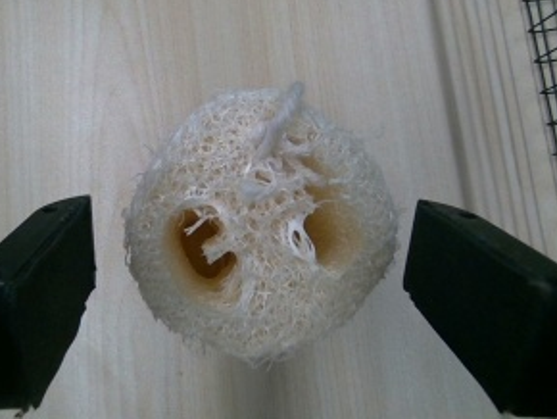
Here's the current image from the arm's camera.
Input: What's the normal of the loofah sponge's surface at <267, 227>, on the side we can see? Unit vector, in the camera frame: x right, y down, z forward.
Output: x=0.13, y=0.13, z=-0.98
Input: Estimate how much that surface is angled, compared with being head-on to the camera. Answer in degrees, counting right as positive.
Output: 6
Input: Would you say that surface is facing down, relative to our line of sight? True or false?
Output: True
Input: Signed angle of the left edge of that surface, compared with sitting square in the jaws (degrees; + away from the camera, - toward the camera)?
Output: 3
